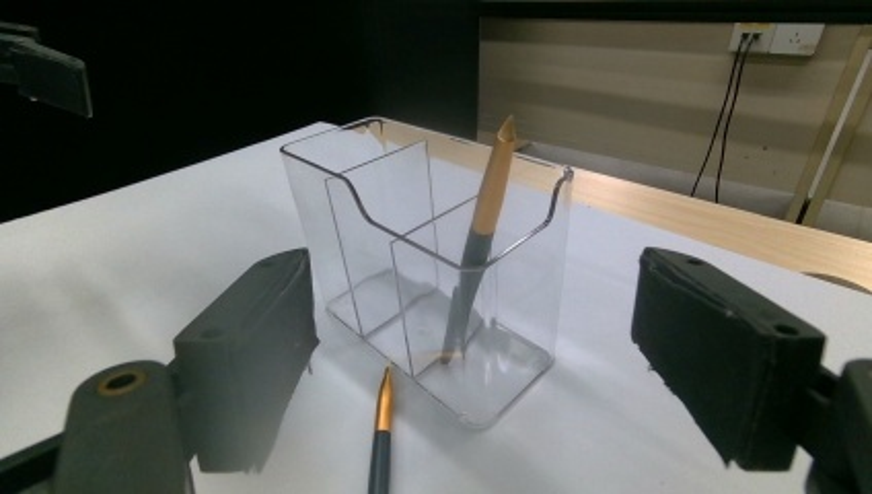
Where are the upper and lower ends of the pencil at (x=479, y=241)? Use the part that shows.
(x=512, y=116) and (x=445, y=364)

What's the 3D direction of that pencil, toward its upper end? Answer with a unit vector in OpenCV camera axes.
x=0.11, y=-0.67, z=-0.73

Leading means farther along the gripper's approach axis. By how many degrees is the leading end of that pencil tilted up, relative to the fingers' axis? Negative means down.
-60

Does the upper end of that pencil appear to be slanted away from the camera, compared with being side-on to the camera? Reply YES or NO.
NO

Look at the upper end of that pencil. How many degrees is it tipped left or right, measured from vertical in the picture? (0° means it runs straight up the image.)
15° right.

